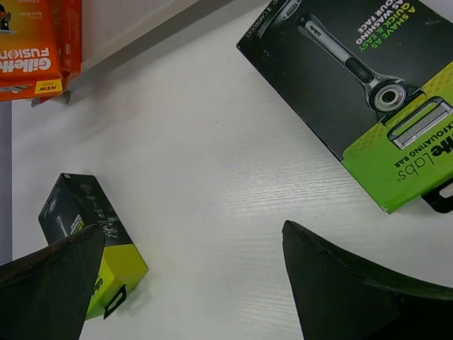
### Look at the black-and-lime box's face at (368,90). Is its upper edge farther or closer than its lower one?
farther

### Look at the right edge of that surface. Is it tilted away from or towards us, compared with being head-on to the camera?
towards us

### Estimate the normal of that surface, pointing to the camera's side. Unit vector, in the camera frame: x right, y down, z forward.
[-0.54, -0.10, -0.84]

